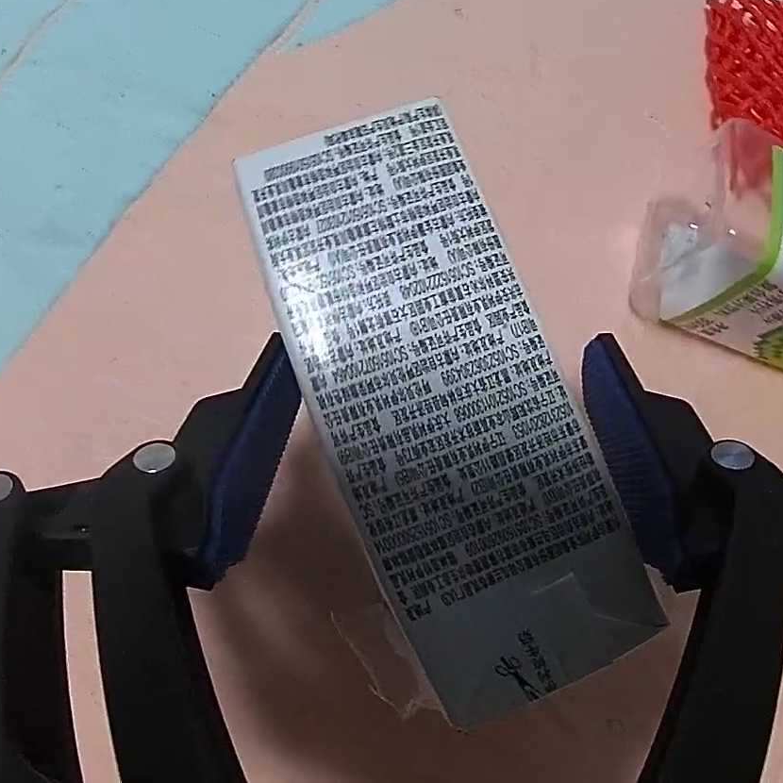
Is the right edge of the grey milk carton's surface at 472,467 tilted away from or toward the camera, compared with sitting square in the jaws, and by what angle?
away from the camera by 4°
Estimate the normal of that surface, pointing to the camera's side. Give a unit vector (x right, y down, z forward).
x=0.01, y=-0.12, z=-0.99
